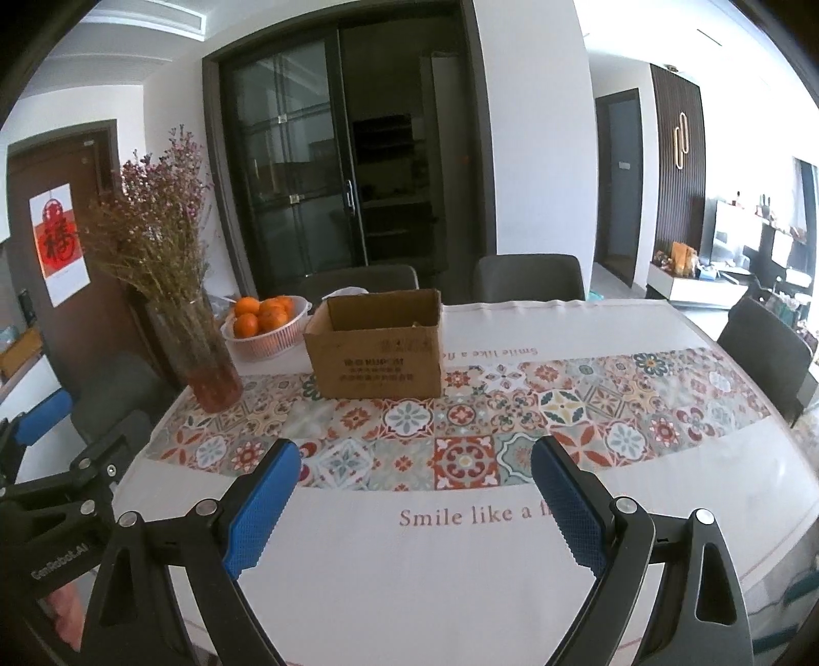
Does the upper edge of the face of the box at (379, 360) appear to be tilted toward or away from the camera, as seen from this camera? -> Toward.
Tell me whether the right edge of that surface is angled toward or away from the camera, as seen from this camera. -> Toward.
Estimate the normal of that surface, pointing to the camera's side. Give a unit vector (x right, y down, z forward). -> (-0.10, 0.54, -0.84)
